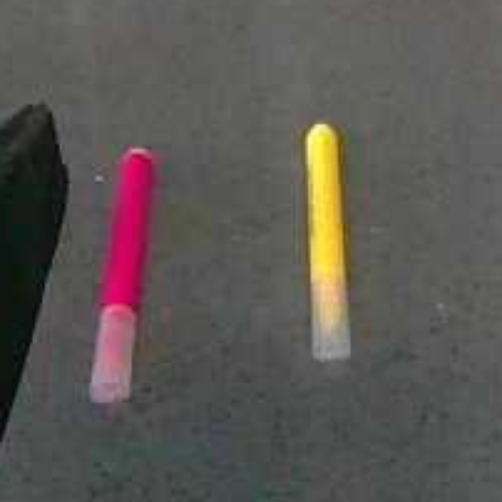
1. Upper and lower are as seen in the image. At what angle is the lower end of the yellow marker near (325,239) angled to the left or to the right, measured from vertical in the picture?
2 degrees right
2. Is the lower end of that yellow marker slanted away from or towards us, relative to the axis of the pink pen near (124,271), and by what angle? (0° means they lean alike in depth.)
1 degree away
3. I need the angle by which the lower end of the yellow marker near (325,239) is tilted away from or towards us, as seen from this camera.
42 degrees towards
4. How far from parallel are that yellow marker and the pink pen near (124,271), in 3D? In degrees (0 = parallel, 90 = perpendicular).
3 degrees
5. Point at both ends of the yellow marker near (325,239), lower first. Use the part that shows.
(329,361) and (321,125)
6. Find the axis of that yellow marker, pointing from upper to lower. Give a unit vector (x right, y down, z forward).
[-0.02, 0.75, -0.66]
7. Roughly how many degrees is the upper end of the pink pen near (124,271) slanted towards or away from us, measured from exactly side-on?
42 degrees away
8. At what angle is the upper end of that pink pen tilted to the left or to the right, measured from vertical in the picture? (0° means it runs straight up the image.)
8 degrees right
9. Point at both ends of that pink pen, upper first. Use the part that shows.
(140,150) and (107,401)
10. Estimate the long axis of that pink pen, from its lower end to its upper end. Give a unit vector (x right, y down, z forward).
[-0.02, -0.74, 0.67]
